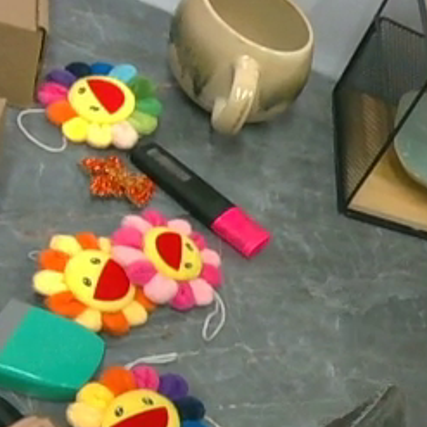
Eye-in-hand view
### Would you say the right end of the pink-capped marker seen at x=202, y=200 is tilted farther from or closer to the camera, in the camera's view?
Closer to the camera.

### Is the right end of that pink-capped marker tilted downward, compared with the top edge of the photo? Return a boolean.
True

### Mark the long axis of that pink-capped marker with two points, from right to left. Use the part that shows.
x=262, y=250 and x=136, y=146

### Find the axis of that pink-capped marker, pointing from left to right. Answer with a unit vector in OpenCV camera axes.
[0.71, 0.63, -0.30]

